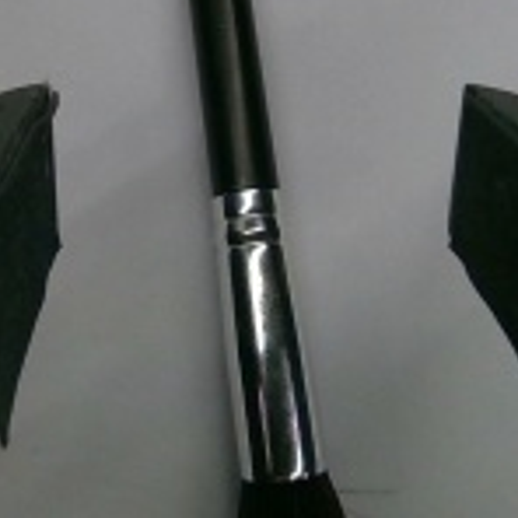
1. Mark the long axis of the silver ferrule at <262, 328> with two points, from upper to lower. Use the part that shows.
<245, 191> and <280, 478>
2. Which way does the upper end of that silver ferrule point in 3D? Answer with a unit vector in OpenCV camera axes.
x=-0.12, y=-0.99, z=0.06
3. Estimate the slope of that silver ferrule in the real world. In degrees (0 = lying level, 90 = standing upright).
0 deg
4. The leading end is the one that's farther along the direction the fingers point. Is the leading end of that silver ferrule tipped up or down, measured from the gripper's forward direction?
up
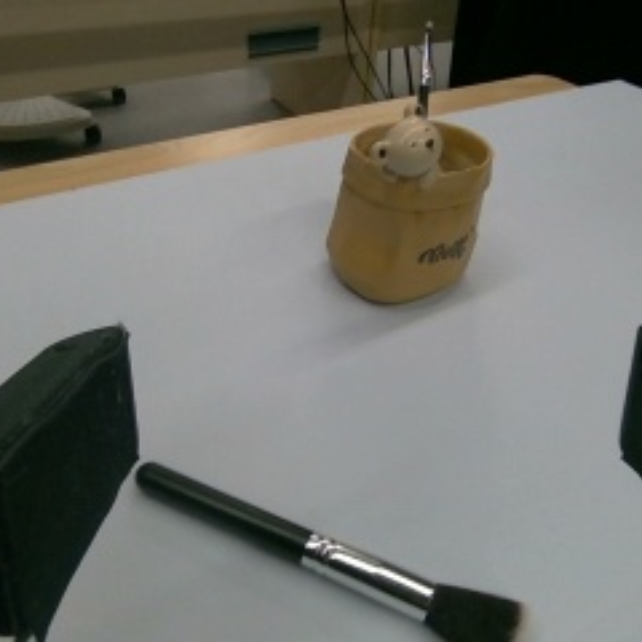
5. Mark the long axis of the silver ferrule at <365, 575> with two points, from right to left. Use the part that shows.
<429, 604> and <304, 547>
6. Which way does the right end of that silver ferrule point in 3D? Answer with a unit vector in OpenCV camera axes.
x=0.91, y=0.30, z=-0.29
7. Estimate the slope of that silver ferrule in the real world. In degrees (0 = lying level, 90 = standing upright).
0 deg
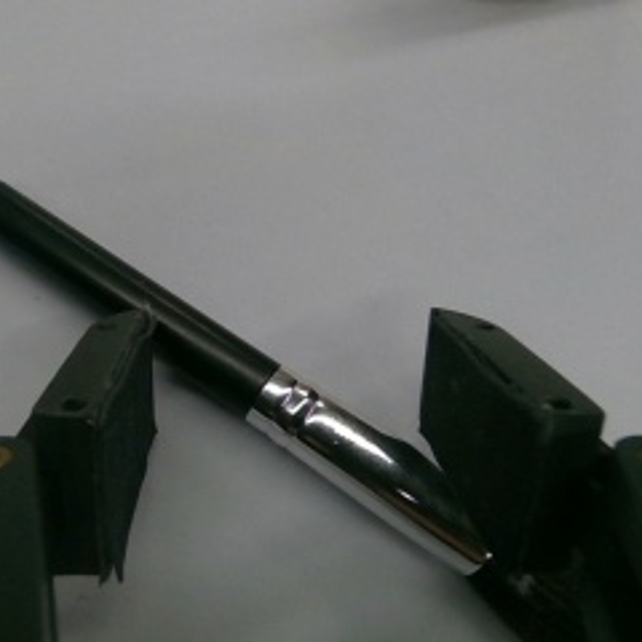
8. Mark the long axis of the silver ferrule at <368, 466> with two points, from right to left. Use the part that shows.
<489, 556> and <262, 388>
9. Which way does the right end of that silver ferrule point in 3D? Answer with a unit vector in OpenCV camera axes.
x=0.82, y=0.57, z=-0.12
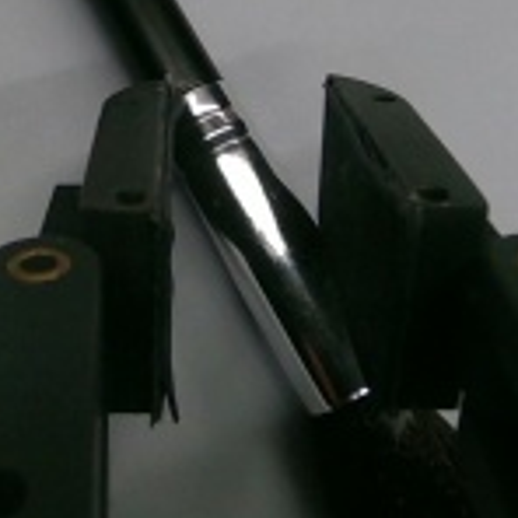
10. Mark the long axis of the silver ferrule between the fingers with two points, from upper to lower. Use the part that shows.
<190, 90> and <342, 406>
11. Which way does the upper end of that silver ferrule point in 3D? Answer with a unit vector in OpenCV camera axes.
x=-0.43, y=-0.90, z=0.02
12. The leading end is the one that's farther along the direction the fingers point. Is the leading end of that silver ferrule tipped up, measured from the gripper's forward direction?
yes
